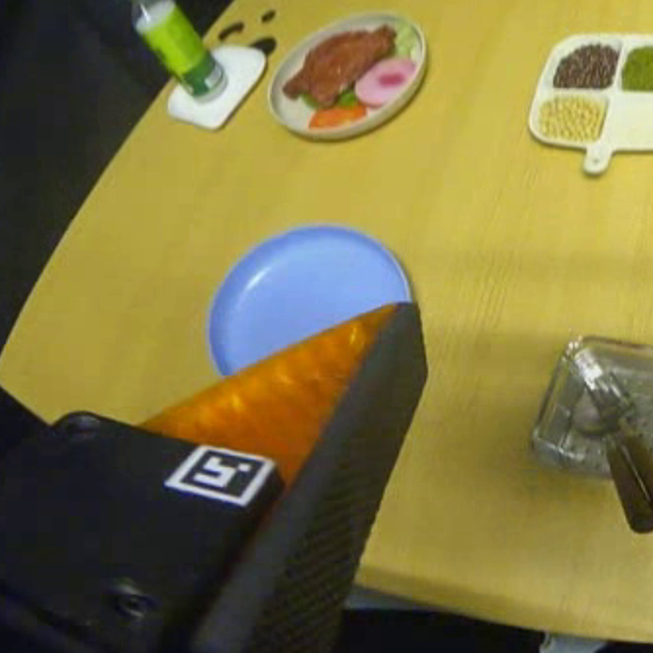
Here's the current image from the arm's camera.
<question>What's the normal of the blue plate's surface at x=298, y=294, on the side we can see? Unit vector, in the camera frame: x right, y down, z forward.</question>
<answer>(-0.42, -0.34, -0.84)</answer>
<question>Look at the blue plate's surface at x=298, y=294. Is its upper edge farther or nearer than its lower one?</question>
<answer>farther</answer>
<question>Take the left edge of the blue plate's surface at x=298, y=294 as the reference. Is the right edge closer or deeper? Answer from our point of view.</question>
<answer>closer</answer>
